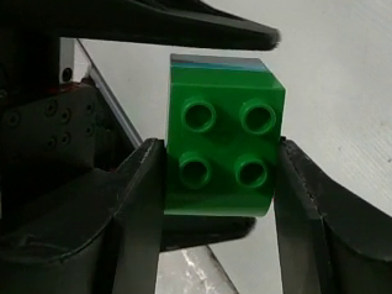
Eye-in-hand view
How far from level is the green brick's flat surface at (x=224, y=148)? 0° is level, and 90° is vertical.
50 deg

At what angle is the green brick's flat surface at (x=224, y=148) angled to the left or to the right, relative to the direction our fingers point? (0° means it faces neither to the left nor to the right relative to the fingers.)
4 deg right

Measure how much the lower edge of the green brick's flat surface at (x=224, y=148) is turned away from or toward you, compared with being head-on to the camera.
14 deg away

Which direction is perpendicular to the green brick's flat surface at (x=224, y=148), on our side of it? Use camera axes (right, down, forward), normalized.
(-0.01, 0.24, -0.97)

